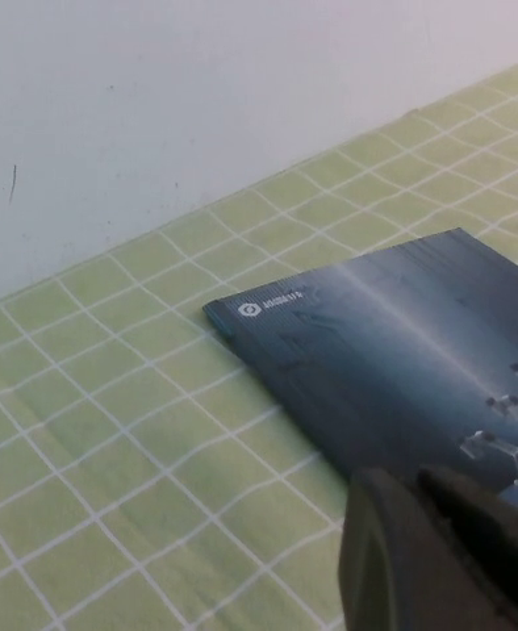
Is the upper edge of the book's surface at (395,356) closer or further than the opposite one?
further
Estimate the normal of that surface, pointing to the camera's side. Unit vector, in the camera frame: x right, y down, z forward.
[0.01, -0.80, -0.59]
